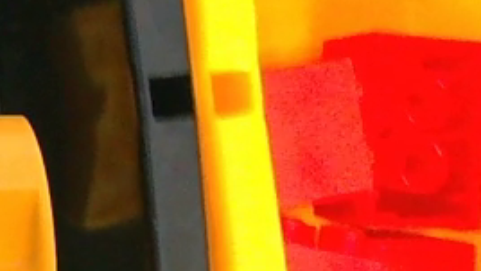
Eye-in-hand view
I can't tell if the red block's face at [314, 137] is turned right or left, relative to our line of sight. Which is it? right
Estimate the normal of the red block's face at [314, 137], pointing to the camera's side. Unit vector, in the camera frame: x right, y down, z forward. x=0.52, y=-0.01, z=-0.85
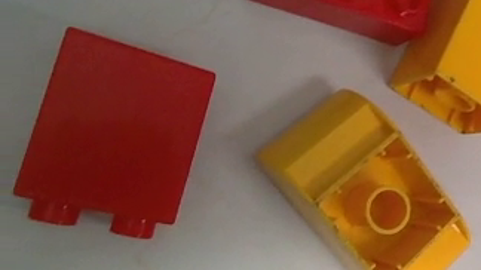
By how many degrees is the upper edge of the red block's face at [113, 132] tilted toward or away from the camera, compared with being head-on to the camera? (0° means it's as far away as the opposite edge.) 3 degrees away from the camera
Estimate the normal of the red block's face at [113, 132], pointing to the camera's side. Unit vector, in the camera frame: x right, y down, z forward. x=0.17, y=-0.05, z=-0.98
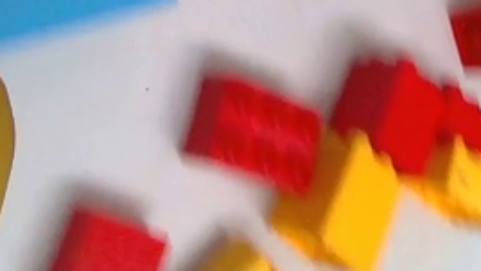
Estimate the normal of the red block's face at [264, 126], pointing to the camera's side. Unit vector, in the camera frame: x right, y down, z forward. x=0.59, y=0.11, z=-0.80
